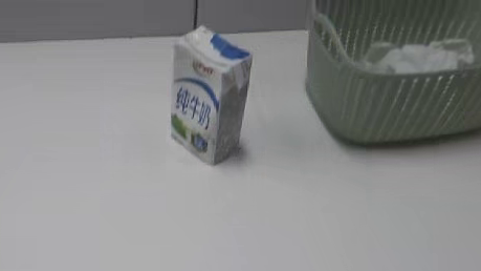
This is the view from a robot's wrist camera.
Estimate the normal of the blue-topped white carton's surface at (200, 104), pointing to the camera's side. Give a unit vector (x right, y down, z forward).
x=-0.65, y=0.36, z=-0.67
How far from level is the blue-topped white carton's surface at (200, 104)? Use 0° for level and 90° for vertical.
85 deg
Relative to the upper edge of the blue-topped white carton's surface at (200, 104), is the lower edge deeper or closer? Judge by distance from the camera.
deeper
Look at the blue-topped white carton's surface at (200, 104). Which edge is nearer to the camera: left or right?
the right edge
